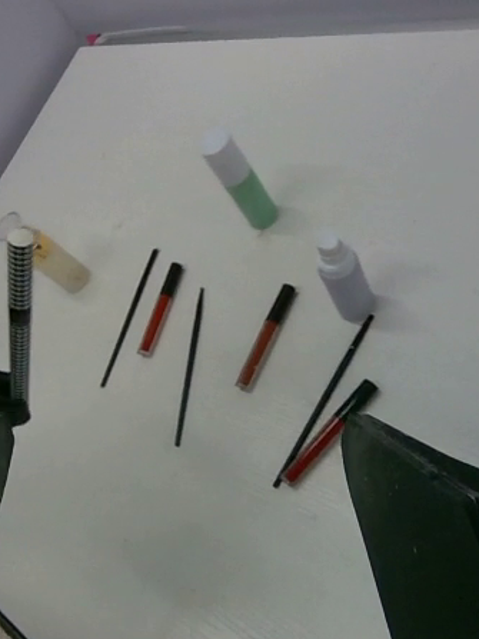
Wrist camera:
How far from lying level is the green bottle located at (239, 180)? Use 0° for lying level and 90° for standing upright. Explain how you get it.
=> Ends: upper (207, 133); lower (270, 225)
Axis, lower to upper (right, down, forward): x=-0.42, y=-0.43, z=-0.80
Up: x=-0.39, y=-0.42, z=-0.82
Result: 88°.
